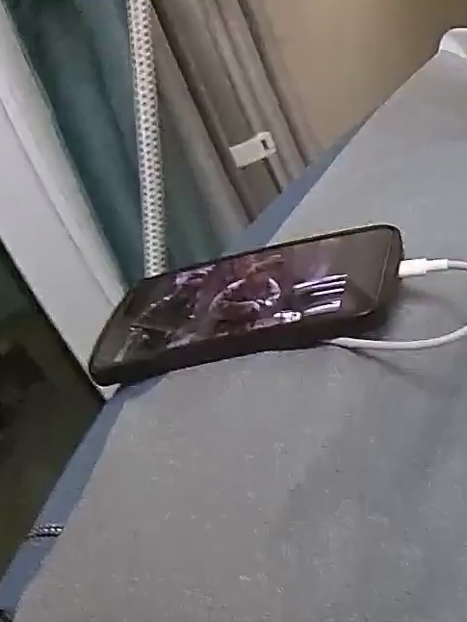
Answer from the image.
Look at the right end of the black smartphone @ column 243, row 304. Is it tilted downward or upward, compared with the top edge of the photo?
Upward.
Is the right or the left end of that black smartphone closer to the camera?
The right end.
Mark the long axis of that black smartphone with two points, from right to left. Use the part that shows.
column 406, row 268 and column 85, row 353
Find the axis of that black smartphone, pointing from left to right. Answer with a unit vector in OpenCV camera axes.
x=0.92, y=-0.20, z=-0.35
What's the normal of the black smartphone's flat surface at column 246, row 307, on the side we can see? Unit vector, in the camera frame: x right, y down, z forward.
x=-0.37, y=-0.77, z=-0.52
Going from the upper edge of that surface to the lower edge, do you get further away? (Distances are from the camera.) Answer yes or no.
No.
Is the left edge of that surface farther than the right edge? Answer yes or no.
Yes.
